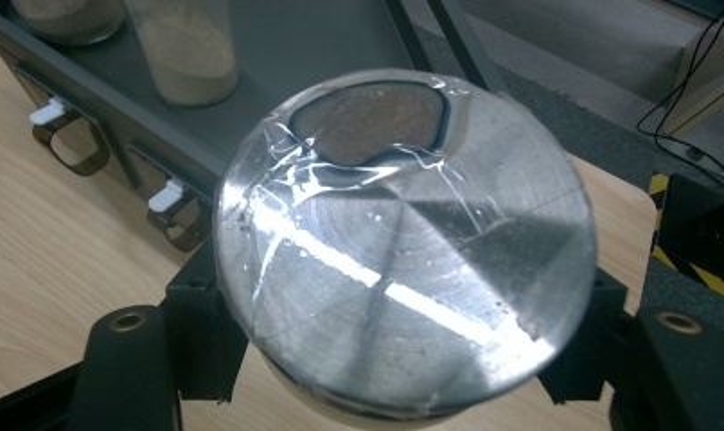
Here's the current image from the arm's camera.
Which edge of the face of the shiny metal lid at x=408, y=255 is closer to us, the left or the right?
Left
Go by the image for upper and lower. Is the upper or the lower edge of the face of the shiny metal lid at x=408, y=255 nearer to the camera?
Lower
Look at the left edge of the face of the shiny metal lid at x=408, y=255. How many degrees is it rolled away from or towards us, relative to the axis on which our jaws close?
Towards by 2 deg
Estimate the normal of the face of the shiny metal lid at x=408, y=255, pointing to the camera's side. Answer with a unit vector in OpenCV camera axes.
[0.08, -0.41, -0.91]
